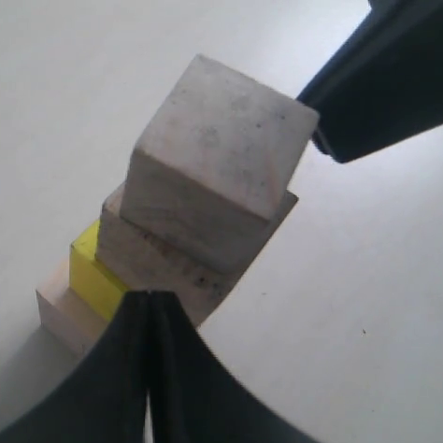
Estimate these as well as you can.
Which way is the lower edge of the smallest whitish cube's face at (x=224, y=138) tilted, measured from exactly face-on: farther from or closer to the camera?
closer
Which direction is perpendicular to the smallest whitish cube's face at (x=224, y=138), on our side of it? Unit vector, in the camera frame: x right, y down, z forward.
x=0.20, y=-0.43, z=-0.88
